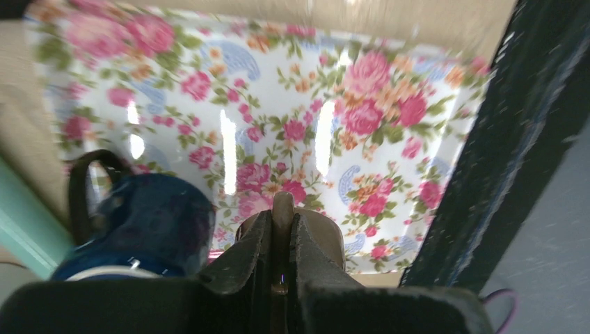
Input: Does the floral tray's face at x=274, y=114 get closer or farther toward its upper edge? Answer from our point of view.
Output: closer
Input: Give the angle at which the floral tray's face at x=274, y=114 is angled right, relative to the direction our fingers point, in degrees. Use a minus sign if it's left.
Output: 9
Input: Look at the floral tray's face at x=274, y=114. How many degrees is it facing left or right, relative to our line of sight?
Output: 5° right
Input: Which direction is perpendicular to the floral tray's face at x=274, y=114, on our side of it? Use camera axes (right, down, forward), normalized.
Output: (0.15, 0.45, -0.88)
